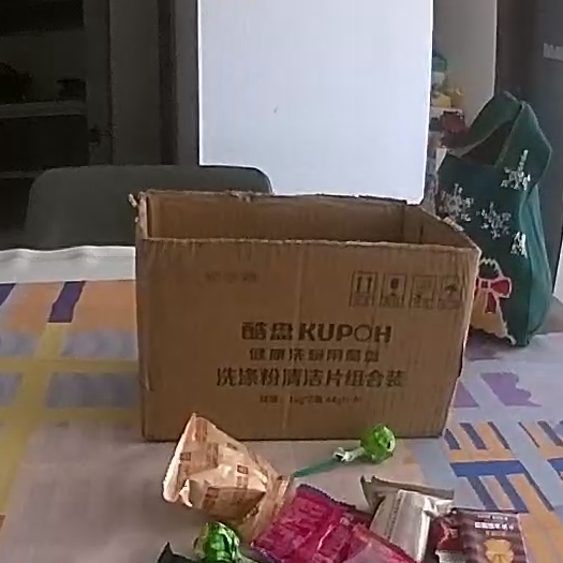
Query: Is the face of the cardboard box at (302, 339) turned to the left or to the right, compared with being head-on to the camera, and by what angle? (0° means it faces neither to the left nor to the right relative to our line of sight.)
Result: 11 degrees to the right
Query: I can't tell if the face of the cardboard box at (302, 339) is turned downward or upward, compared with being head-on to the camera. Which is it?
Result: downward
